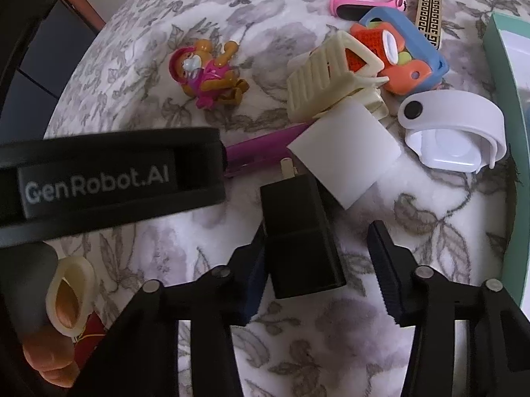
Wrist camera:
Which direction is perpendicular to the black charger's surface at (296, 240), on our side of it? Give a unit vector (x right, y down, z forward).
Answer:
x=-0.36, y=-0.21, z=-0.91
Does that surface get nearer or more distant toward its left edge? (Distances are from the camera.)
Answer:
more distant
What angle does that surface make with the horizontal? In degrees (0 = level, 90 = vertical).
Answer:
3 degrees
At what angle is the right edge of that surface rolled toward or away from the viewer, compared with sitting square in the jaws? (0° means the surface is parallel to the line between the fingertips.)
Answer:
9 degrees toward
